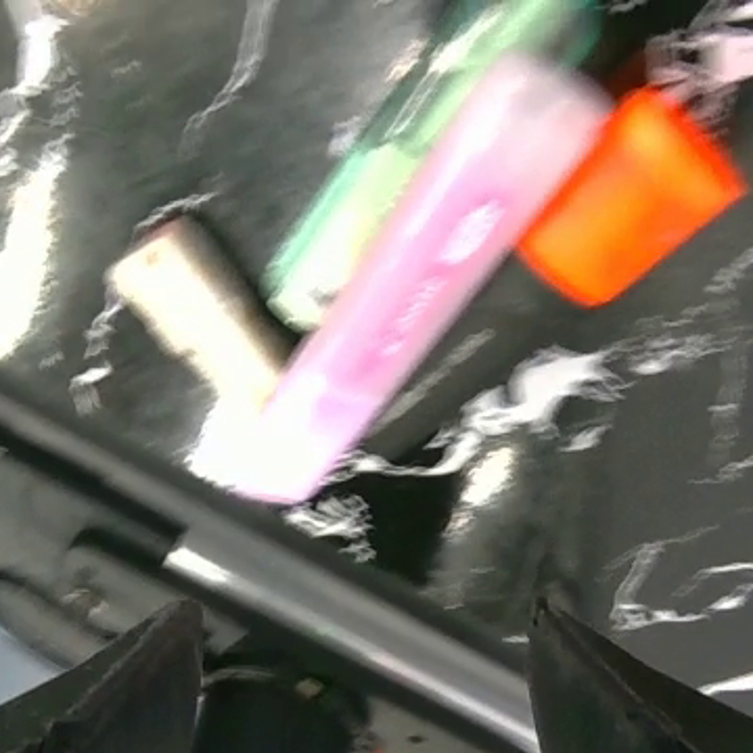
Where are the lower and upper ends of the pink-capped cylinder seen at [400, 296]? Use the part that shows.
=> [255, 504] and [565, 59]
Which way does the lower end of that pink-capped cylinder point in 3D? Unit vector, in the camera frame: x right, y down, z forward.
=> x=-0.48, y=0.65, z=0.59
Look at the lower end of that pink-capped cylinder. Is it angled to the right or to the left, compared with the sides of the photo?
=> To the left
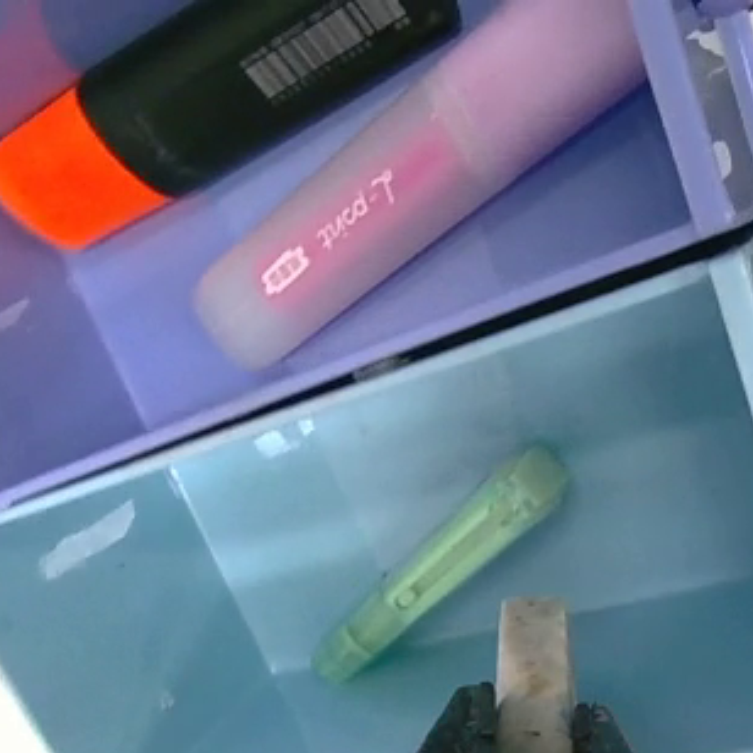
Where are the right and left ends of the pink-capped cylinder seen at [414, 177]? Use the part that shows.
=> [628, 2] and [216, 340]
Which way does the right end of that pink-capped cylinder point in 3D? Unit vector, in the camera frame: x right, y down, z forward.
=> x=0.68, y=-0.48, z=-0.56
